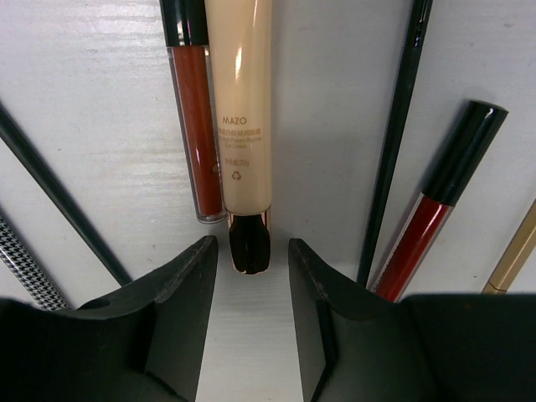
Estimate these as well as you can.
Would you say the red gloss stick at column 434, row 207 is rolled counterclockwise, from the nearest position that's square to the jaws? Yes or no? no
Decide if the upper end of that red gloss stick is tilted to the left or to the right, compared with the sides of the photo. right
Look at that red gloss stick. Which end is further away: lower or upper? lower
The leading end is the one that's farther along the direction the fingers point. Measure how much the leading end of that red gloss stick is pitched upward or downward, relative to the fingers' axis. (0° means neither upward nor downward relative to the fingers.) up by 68 deg
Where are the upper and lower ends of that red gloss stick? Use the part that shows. column 492, row 104 and column 383, row 297
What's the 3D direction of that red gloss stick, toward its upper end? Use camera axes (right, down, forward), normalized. (0.25, -0.86, -0.45)
